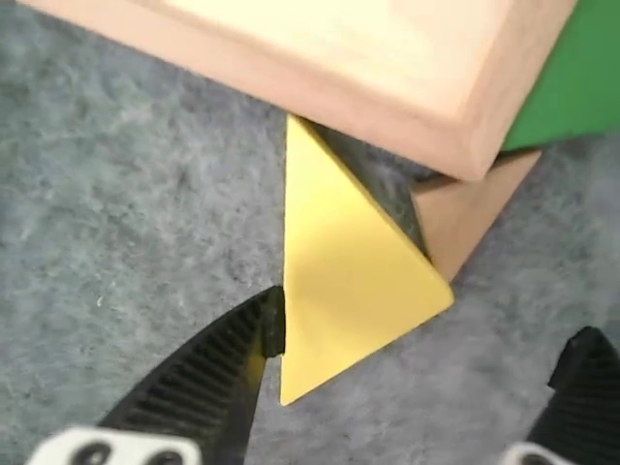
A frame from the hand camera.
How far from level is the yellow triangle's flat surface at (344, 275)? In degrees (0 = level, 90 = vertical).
7 degrees
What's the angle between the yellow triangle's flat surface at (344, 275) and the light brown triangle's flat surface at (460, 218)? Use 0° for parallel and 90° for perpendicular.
13 degrees
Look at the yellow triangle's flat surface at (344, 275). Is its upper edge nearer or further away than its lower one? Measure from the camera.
nearer
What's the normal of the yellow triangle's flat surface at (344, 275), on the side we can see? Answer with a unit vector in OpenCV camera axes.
(-0.13, 0.38, -0.92)
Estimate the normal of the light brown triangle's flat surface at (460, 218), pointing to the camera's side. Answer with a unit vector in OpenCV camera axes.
(0.09, 0.35, -0.93)
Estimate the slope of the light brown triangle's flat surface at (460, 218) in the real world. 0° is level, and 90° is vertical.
5 degrees
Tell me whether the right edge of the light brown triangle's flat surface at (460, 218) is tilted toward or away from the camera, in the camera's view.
away
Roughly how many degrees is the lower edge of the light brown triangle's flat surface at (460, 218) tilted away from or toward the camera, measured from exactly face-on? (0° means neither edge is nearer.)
20 degrees away
